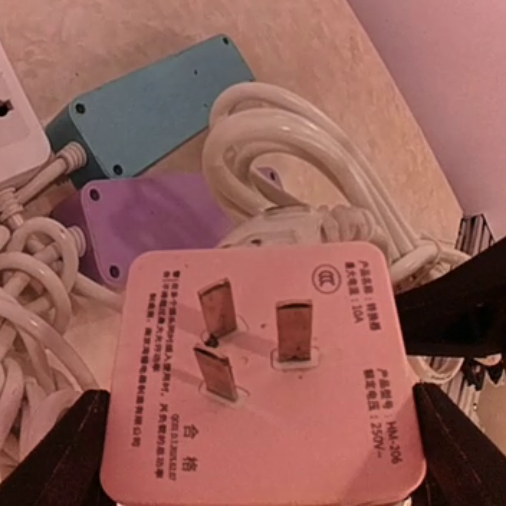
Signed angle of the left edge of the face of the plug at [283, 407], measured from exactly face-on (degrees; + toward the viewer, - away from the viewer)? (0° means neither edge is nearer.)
0
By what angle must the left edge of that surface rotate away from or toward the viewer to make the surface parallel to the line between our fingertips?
Turn it 2° toward the viewer.
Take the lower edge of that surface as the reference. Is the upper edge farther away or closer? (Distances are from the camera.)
Farther away.
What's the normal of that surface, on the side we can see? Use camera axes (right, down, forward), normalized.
x=-0.05, y=-0.61, z=-0.79
